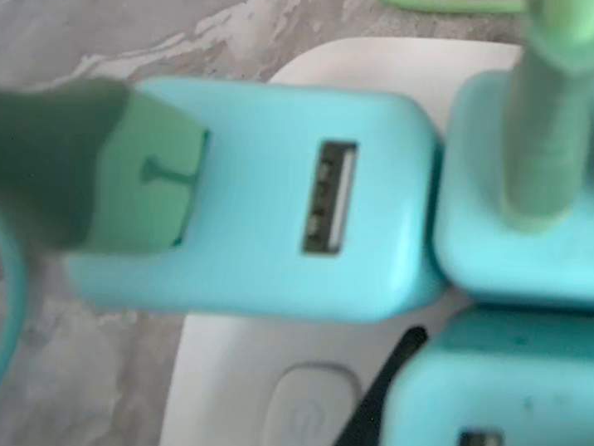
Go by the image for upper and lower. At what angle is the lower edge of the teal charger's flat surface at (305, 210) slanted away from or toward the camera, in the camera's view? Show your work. Normal (right, down, forward): [-0.31, -0.08, -0.95]
Result: Toward the camera by 6 degrees
